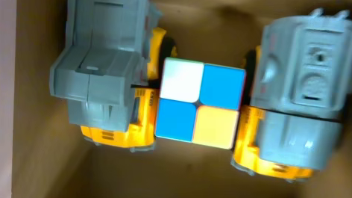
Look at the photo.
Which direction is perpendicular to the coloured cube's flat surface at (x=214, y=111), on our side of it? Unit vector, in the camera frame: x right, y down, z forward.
(-0.15, 0.03, -0.99)

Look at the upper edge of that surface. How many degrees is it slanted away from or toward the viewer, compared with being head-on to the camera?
5 deg toward the viewer

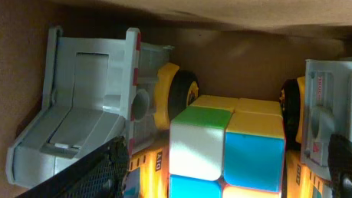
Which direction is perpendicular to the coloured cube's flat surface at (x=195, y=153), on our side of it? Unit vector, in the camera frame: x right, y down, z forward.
(-0.31, 0.17, -0.94)

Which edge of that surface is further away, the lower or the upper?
the lower edge

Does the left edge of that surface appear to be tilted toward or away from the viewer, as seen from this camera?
away from the viewer

